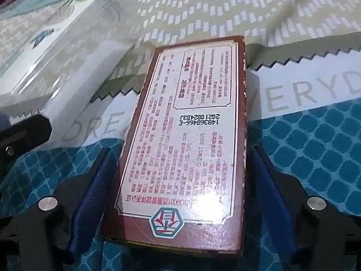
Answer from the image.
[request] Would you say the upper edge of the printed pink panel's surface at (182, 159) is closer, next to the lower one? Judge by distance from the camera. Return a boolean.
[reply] False
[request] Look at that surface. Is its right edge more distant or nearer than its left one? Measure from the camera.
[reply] Nearer.
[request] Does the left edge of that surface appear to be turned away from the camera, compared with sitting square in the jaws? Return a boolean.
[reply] True
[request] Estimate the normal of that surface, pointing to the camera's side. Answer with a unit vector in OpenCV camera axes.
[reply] [-0.28, -0.53, -0.80]
